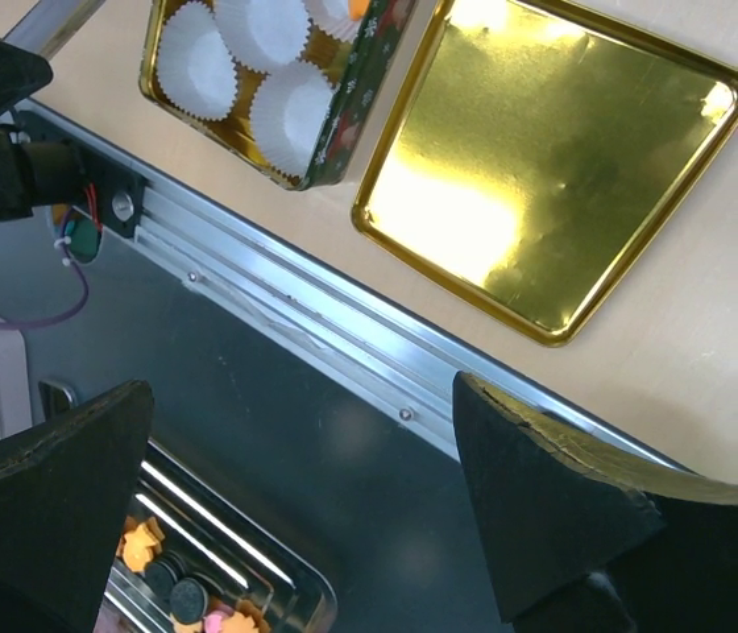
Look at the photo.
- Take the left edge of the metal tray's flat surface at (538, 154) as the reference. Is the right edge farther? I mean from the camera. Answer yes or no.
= No.
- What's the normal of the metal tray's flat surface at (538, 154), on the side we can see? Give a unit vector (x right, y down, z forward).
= (-0.45, 0.28, -0.85)
